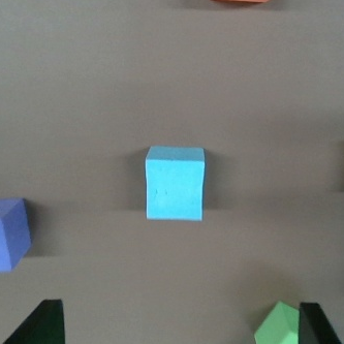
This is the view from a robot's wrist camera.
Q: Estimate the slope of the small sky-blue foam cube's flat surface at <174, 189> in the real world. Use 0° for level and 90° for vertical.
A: 0 degrees
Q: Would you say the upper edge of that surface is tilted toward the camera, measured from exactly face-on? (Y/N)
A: Y
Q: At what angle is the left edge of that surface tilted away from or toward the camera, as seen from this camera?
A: away by 2 degrees
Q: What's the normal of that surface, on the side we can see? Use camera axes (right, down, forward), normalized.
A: x=-0.04, y=0.29, z=-0.96
